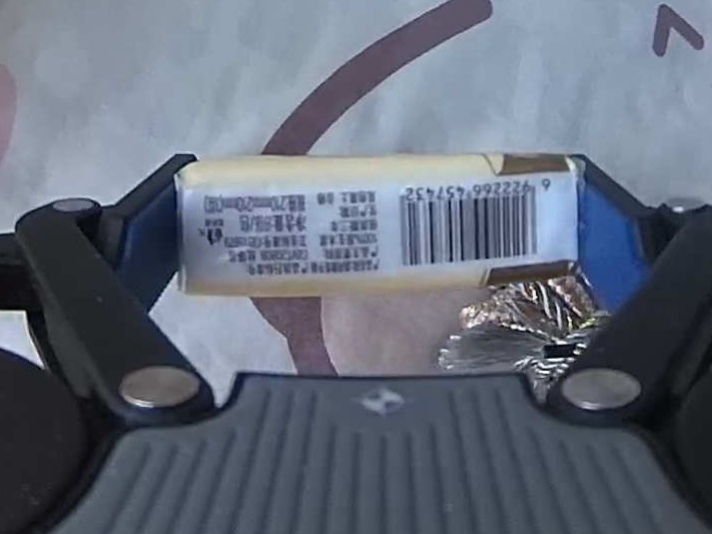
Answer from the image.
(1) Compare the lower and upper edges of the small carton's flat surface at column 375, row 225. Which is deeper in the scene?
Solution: the lower edge
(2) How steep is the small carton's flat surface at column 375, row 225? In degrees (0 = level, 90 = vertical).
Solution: 9°
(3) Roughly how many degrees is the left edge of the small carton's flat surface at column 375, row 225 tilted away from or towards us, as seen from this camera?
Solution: towards us by 5°
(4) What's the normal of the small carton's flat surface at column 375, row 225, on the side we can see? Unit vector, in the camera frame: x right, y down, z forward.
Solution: (0.06, 0.20, -0.98)
